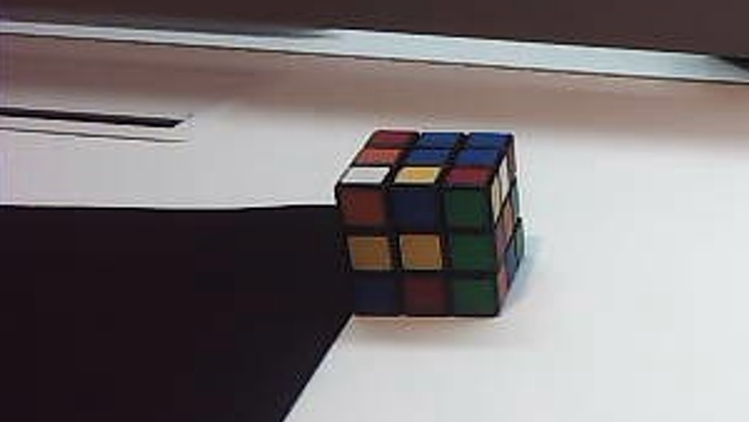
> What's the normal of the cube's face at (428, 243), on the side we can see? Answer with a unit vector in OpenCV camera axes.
x=-0.26, y=0.44, z=-0.86
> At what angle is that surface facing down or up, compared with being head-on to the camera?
down by 28 degrees
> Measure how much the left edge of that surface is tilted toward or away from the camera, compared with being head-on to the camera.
away from the camera by 14 degrees
